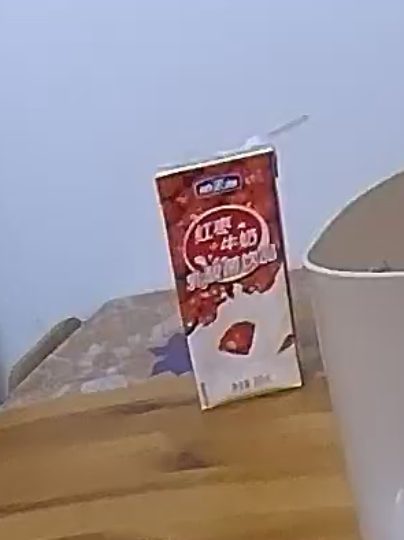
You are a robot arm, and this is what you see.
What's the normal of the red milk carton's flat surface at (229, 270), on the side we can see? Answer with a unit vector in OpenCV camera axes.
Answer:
(0.02, 0.24, -0.97)
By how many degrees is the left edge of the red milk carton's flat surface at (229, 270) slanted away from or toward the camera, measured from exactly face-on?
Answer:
toward by 3°
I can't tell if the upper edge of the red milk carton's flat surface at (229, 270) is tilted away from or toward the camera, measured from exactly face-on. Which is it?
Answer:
toward
